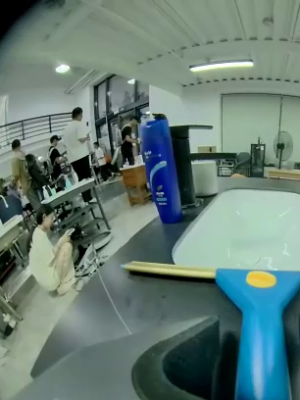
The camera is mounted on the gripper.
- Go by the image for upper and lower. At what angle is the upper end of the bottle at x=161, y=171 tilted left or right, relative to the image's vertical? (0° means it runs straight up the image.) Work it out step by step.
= Ends: upper x=154, y=114; lower x=172, y=223
Result: 9 degrees left.
